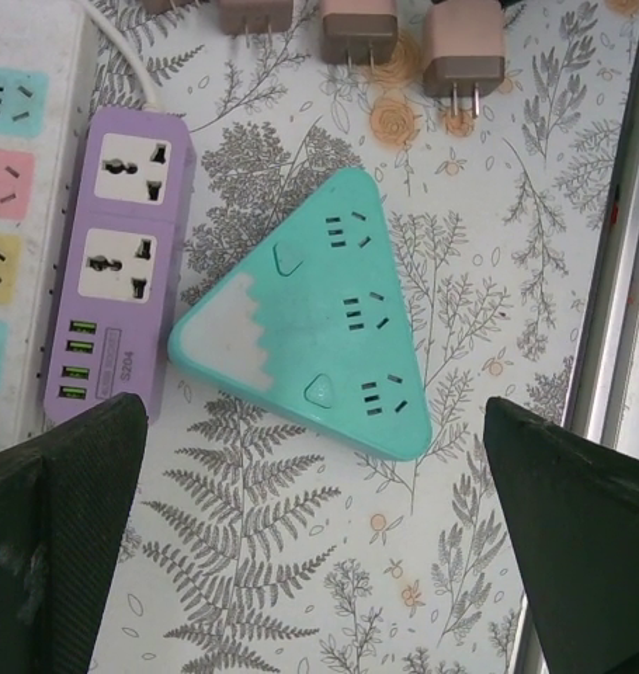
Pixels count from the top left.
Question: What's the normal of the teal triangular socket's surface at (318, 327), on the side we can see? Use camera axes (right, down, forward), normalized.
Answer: [0.30, -0.14, -0.94]

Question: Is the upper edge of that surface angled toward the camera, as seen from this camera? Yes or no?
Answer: no

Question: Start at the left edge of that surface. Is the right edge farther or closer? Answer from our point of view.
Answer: farther

